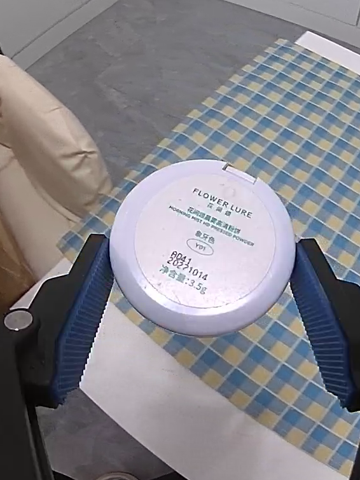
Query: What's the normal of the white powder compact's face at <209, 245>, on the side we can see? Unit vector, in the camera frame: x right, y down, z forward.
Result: [-0.05, -0.31, -0.95]
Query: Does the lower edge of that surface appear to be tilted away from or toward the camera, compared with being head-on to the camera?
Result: Toward.
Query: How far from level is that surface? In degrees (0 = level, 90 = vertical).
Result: 7 degrees.
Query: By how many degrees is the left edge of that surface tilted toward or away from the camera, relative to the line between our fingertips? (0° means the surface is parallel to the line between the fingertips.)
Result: 1 degree away.
